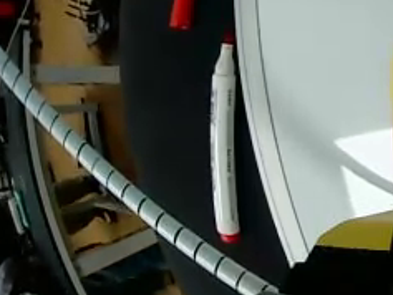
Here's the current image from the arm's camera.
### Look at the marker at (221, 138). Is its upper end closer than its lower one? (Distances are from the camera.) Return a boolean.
True

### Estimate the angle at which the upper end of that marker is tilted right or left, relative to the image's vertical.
0°

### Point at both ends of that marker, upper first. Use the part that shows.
(228, 34) and (229, 242)

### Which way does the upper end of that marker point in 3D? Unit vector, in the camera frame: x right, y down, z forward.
[0.01, -0.96, -0.27]

